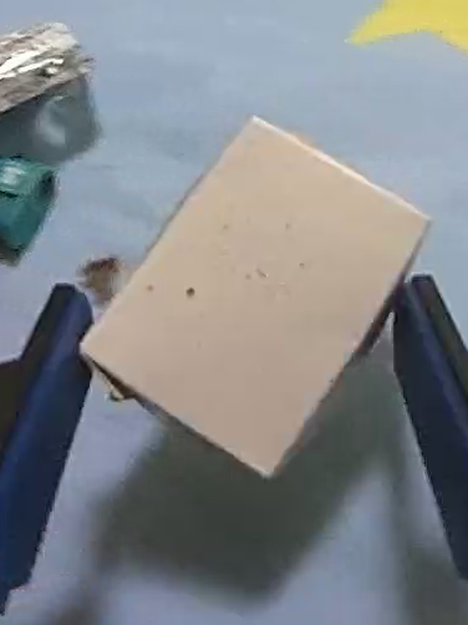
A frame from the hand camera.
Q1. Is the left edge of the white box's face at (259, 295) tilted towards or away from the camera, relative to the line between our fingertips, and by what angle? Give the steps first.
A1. Normal (right, down, forward): (-0.02, -0.23, -0.97)
Line between the fingertips: (1.00, 0.00, -0.01)
Result: 0°

